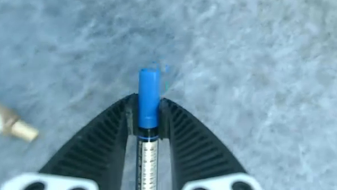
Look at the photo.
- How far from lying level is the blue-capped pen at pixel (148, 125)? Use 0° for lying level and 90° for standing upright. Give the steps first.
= Ends: upper (150, 68); lower (146, 189)
Axis, lower to upper (right, down, forward): x=0.03, y=-0.99, z=-0.12
Up: x=0.02, y=0.35, z=-0.94
Result: 13°
